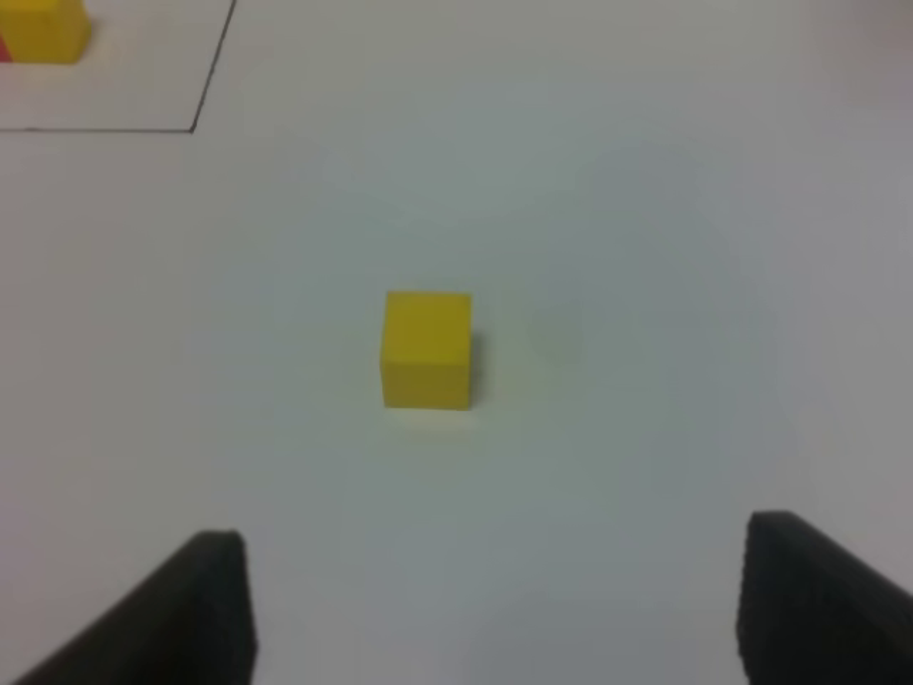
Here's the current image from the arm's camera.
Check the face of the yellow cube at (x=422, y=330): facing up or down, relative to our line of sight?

Up.

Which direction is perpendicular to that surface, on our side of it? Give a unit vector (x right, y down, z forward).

x=0.01, y=-0.60, z=-0.80

